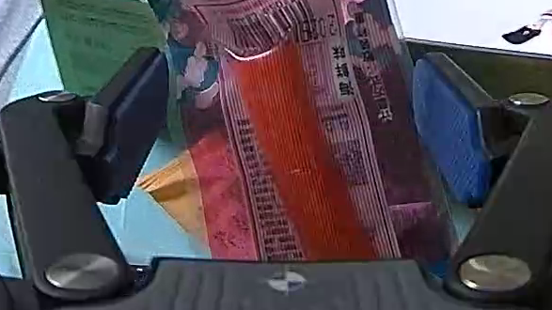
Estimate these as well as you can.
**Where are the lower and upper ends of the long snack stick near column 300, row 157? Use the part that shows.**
column 342, row 270 and column 260, row 42

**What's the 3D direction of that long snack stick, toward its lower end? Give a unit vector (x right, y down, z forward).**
(0.33, 0.94, 0.14)

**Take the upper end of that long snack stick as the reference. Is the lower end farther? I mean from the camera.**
Yes.

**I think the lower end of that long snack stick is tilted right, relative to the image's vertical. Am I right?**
Yes.

